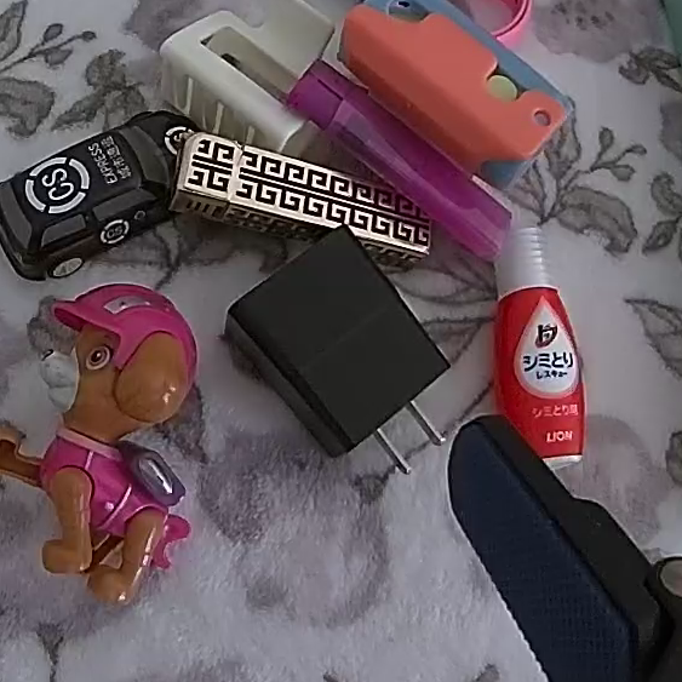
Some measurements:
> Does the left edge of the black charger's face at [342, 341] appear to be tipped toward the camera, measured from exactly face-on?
yes
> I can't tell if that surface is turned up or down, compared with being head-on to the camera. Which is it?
up
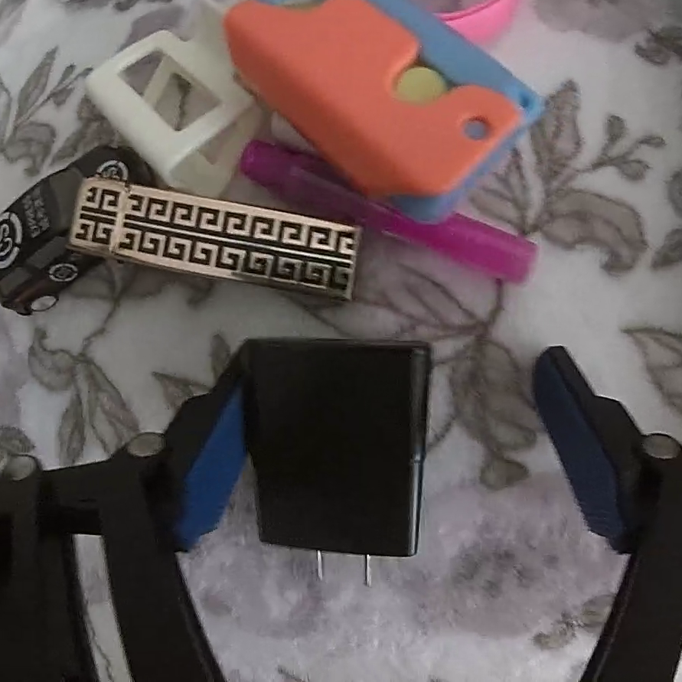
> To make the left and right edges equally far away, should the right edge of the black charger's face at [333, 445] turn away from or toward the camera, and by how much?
turn it away from the camera by 11°
